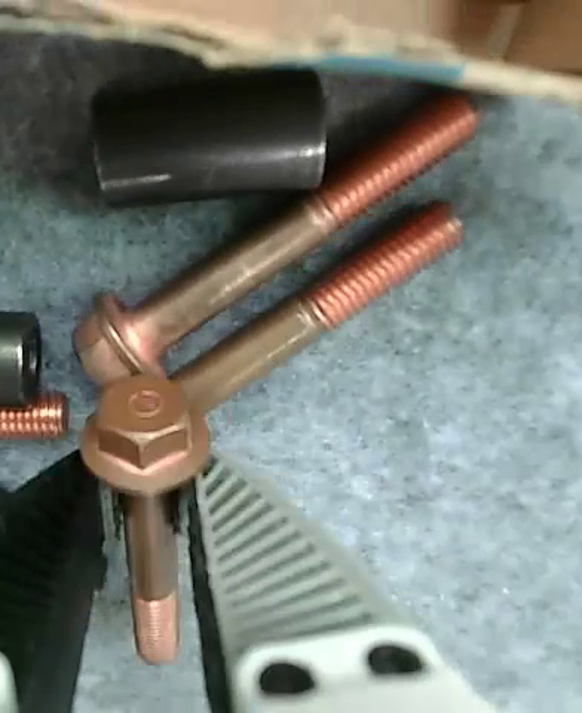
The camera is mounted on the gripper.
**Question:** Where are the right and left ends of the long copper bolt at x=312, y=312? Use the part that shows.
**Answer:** x=457, y=219 and x=182, y=395

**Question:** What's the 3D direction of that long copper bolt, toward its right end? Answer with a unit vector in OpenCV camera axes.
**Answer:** x=0.84, y=-0.54, z=-0.03

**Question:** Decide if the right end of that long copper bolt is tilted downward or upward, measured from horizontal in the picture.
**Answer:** Up

